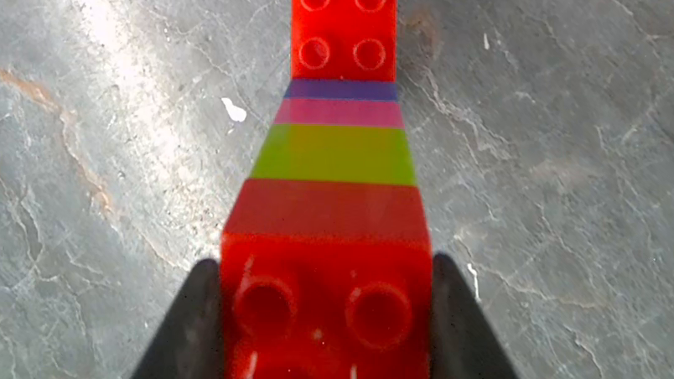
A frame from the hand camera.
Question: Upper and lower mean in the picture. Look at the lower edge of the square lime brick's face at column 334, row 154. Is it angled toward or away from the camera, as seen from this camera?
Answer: Toward

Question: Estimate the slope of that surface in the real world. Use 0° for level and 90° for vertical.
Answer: 90 deg

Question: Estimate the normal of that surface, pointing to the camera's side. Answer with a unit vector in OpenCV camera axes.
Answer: (0.03, -0.91, -0.41)

